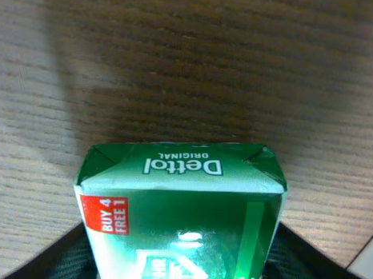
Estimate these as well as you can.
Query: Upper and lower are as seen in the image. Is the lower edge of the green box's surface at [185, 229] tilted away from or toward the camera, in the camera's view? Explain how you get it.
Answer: Normal (right, down, forward): [0.04, 0.40, -0.92]
Result: away
